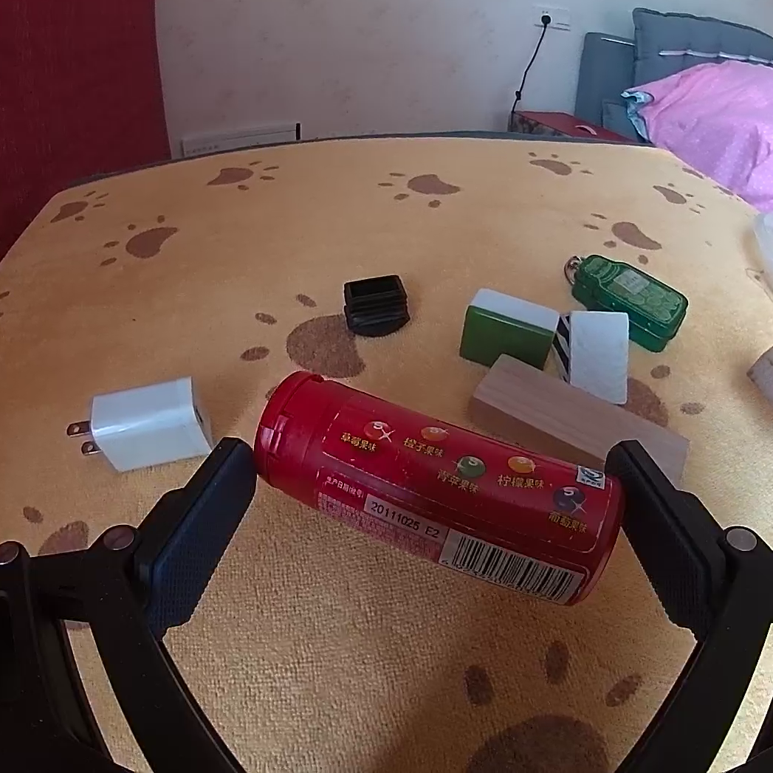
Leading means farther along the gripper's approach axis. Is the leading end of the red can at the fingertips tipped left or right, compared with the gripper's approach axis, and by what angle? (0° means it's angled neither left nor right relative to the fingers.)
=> left by 67°
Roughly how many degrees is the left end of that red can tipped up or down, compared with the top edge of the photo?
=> up by 23°
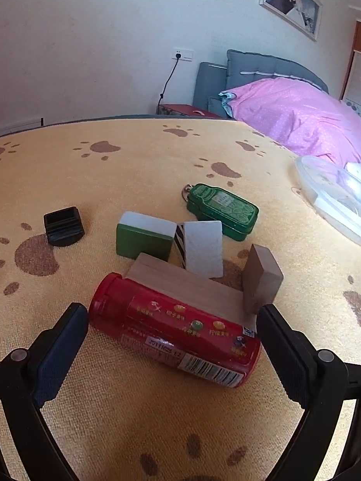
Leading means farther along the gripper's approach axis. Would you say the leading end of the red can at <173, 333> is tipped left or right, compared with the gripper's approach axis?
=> left
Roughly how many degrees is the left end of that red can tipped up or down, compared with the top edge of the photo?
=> up by 25°
